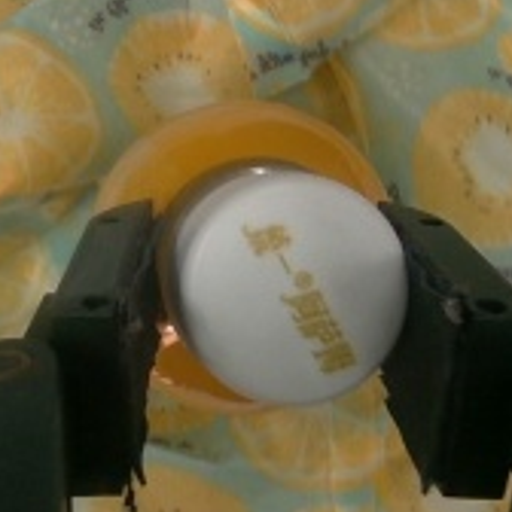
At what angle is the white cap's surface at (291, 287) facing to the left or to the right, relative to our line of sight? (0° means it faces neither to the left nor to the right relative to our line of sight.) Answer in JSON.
{"direction": "right", "degrees": 10}
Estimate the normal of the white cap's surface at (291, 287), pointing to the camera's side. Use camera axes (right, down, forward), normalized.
(0.12, -0.02, -0.99)
